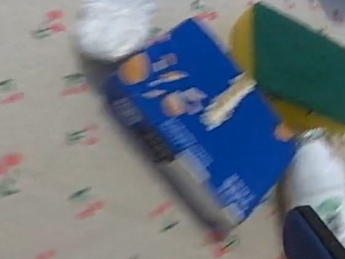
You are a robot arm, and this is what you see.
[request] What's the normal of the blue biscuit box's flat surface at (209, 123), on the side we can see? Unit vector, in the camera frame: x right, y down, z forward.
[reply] [0.39, -0.27, -0.88]
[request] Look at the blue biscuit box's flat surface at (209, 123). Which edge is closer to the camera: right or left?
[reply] Left
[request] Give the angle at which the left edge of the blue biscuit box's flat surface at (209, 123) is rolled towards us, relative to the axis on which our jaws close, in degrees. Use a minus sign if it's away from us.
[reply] 16
